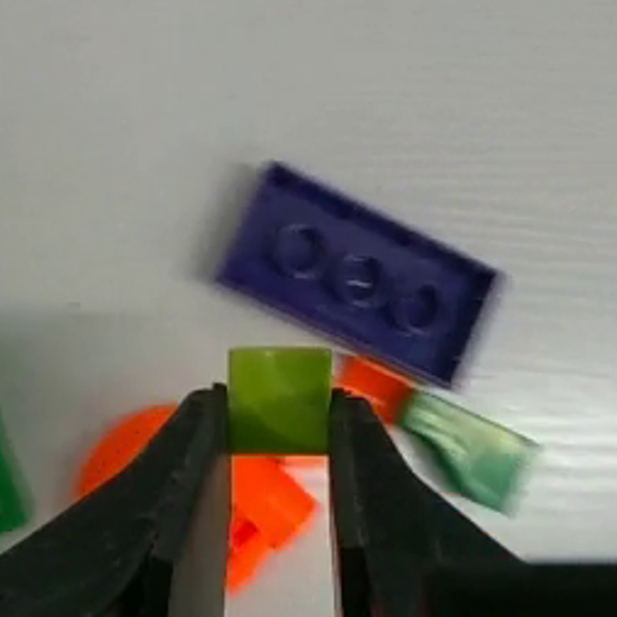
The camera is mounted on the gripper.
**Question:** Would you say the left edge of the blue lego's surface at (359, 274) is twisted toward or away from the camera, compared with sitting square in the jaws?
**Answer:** Toward.

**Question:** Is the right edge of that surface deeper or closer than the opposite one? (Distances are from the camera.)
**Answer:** Deeper.

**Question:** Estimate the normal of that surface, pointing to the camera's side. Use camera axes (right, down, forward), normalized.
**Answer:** x=0.16, y=-0.05, z=-0.99

